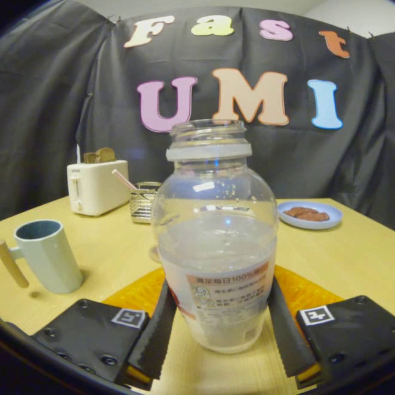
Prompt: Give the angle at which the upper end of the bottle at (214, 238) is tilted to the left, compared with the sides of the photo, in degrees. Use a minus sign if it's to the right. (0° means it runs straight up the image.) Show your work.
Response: Ends: upper (205, 119); lower (228, 353)
Result: 5

